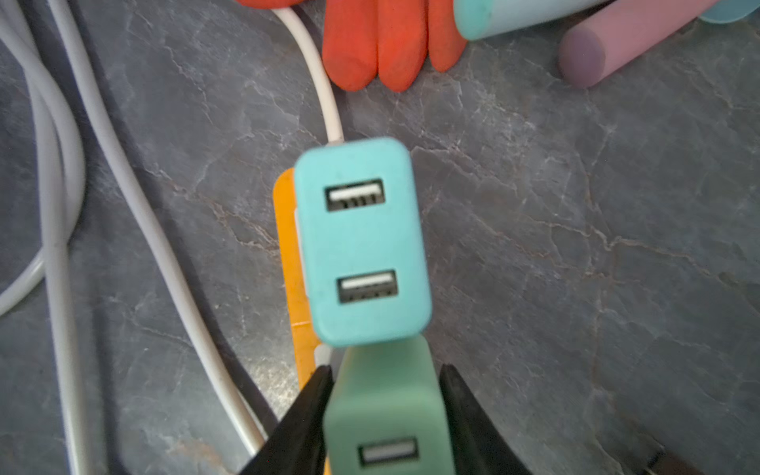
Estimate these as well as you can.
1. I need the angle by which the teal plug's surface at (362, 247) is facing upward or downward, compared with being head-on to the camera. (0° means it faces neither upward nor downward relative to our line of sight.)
Downward by 2 deg.
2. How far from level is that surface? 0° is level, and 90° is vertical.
1 deg.
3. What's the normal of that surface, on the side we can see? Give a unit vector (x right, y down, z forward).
[-0.03, 0.00, -1.00]
